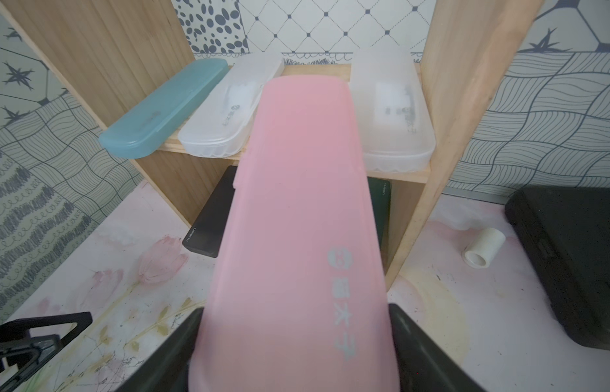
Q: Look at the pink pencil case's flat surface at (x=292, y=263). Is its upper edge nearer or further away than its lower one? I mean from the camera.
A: further away
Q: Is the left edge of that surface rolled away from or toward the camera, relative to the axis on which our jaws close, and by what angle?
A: away by 1 degree
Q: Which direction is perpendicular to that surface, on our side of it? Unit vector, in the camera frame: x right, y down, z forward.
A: (0.03, -0.59, -0.81)
